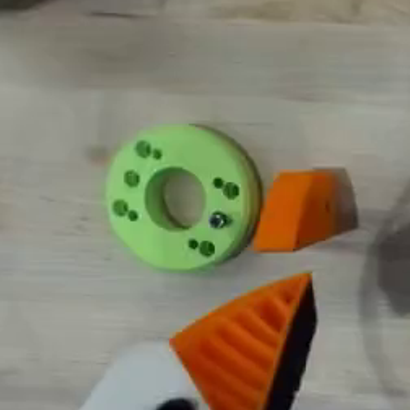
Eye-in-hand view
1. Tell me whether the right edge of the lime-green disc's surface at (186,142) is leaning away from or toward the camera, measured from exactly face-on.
Toward
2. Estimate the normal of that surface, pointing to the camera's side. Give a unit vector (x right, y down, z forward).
(-0.41, 0.04, -0.91)
